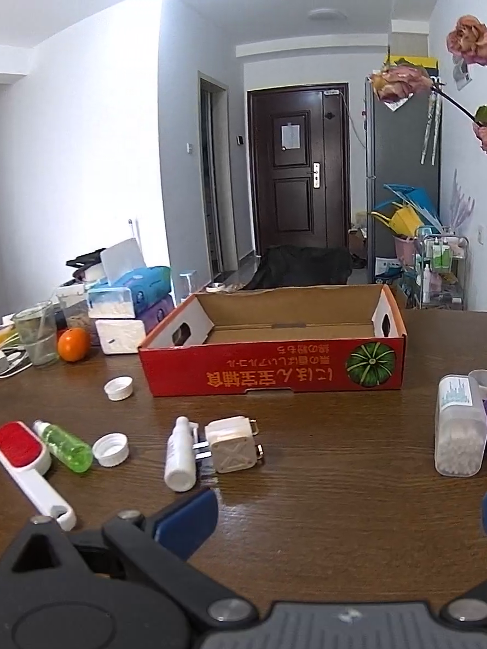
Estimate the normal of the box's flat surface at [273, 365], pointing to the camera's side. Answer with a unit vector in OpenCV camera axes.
(-0.20, 0.41, -0.89)

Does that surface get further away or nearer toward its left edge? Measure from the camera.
Further away

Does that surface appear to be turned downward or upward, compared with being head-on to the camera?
Downward

